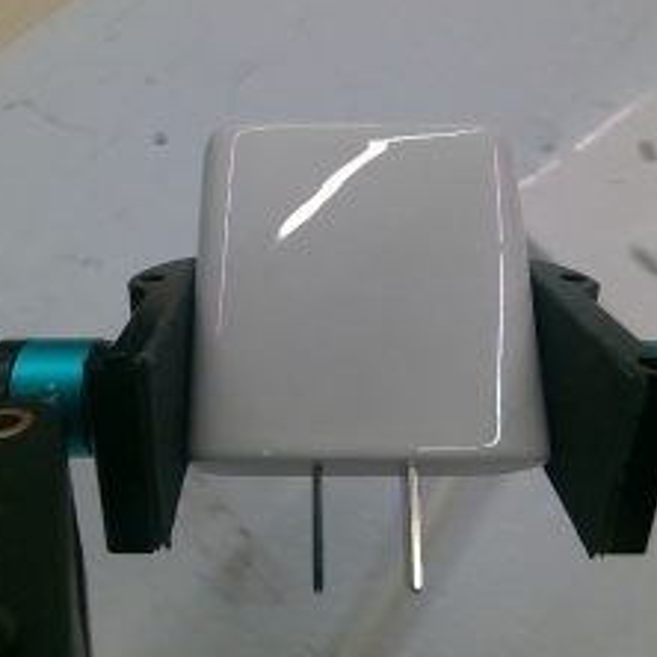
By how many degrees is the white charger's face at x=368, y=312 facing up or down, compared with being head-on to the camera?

18° up

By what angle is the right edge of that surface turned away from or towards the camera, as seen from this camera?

3° away from the camera

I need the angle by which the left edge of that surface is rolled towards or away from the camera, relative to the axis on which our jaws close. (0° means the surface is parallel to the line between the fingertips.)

3° away from the camera

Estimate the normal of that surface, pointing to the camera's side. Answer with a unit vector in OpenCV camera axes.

(0.00, -0.28, -0.96)

